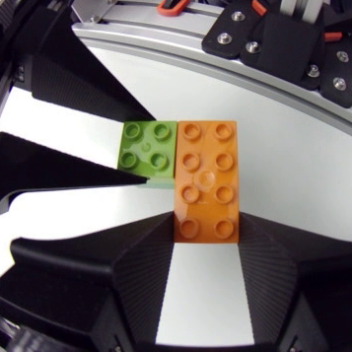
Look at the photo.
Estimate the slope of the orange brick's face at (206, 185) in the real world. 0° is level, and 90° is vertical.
2°

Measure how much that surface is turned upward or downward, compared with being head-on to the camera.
9° upward

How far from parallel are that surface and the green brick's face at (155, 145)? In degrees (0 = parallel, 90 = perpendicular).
0°

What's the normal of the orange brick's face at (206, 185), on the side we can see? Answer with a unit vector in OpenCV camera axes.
[-0.16, -0.20, -0.97]

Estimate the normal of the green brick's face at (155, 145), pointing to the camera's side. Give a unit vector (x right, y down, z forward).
[-0.16, -0.21, -0.96]

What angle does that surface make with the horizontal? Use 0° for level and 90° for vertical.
2°

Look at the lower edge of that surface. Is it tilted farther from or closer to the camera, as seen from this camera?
closer to the camera

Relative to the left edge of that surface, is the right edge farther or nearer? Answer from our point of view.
nearer

